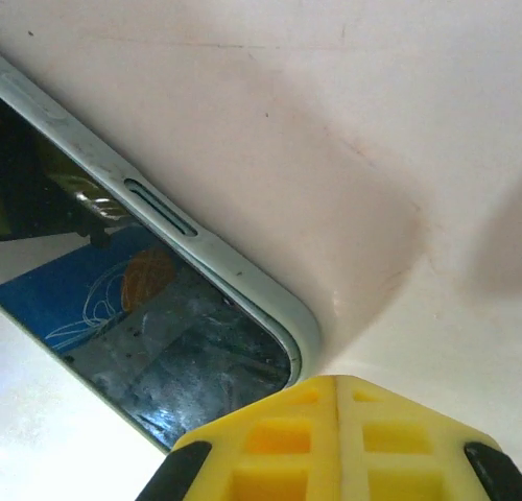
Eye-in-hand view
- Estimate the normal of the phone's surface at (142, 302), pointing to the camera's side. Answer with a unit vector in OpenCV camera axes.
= [-0.44, 0.29, -0.85]
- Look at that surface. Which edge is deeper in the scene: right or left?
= left
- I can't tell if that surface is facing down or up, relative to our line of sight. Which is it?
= down
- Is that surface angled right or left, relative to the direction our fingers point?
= left
